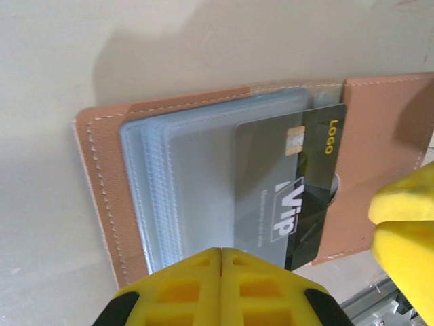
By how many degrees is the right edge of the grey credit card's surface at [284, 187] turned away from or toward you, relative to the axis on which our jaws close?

Away from me by 30 degrees

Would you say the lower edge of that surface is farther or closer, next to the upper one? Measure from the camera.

Farther

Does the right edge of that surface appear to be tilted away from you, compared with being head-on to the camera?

Yes

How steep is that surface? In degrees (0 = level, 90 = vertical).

2 degrees

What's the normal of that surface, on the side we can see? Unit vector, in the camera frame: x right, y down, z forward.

(0.49, 0.36, -0.79)

